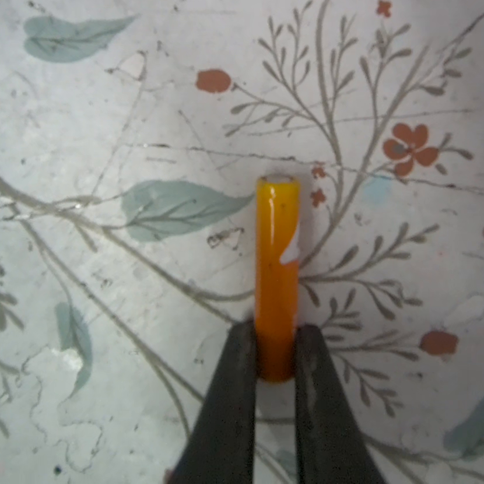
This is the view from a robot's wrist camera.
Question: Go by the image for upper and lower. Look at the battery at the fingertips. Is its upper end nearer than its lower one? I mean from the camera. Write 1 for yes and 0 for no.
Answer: 1

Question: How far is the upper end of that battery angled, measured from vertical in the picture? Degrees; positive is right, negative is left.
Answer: 0

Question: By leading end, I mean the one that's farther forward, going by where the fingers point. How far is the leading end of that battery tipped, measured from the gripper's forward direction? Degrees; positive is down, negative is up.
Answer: -68

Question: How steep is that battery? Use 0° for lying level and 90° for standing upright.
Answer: 1 degree.

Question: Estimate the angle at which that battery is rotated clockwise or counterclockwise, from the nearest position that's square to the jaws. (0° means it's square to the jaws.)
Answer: 0 degrees.

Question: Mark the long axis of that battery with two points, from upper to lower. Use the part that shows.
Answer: x=276, y=178 and x=275, y=382

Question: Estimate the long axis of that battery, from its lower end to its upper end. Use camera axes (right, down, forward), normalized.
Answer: x=-0.01, y=-0.94, z=-0.35

